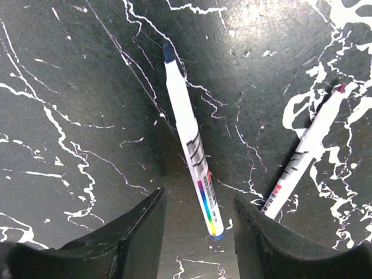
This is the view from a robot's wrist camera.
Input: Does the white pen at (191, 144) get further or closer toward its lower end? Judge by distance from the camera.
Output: Further.
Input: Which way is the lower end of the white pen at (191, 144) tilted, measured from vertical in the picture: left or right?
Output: Right.
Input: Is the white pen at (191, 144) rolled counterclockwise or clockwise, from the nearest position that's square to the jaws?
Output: Counterclockwise.
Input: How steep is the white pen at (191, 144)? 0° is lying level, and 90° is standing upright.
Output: 3 deg.
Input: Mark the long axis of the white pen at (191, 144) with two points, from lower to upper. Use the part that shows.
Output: (217, 239) and (165, 43)
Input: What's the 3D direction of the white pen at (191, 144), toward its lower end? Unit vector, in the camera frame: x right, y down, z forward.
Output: (0.22, 0.81, 0.55)
